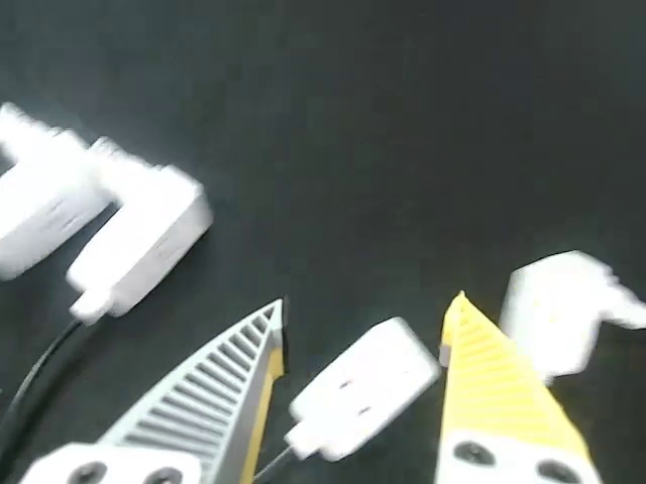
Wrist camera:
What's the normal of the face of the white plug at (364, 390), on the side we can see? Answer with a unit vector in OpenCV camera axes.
(0.09, -0.33, -0.94)
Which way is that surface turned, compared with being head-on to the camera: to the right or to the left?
to the right
